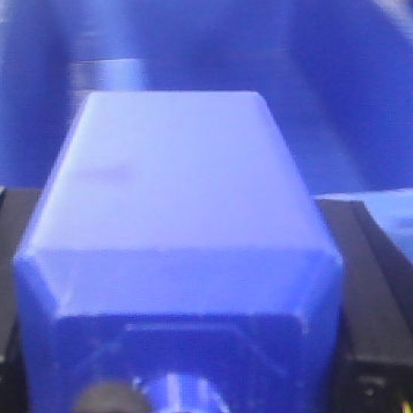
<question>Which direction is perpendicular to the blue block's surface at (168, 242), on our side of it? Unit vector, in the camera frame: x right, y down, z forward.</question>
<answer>(0.01, -0.86, -0.52)</answer>
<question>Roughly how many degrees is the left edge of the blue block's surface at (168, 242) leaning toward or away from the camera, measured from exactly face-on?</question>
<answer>2° away from the camera</answer>
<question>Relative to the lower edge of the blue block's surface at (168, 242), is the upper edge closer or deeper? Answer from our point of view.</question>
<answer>Deeper</answer>
